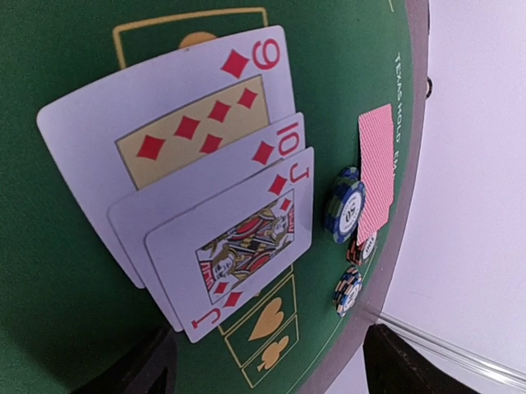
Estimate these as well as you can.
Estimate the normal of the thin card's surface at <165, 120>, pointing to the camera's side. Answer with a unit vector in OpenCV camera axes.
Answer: [0.73, 0.30, -0.62]
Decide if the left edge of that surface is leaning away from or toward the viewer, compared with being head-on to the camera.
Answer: toward
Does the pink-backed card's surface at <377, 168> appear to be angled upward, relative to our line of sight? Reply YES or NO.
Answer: NO
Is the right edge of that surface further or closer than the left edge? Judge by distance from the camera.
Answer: further
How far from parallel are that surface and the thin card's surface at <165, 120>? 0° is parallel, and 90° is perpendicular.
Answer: 9°
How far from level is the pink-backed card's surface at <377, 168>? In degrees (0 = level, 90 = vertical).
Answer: 9°
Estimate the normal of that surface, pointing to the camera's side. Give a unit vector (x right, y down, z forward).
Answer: [0.71, 0.16, -0.69]
